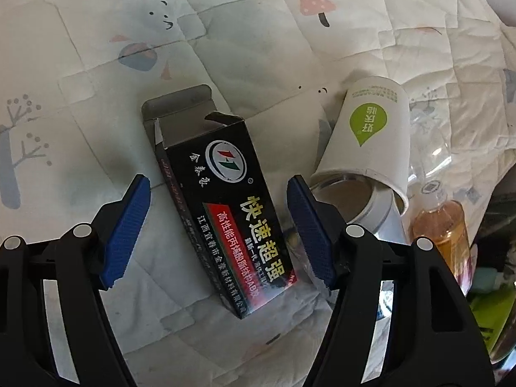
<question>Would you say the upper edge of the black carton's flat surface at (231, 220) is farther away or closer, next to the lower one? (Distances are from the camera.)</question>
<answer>closer</answer>
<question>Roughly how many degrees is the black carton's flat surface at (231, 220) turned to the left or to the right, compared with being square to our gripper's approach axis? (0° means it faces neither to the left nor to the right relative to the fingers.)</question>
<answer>22 deg to the right</answer>
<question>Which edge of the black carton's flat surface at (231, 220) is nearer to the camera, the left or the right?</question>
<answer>the left edge</answer>
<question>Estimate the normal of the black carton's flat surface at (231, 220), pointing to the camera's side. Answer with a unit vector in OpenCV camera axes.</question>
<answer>(0.48, 0.08, -0.87)</answer>
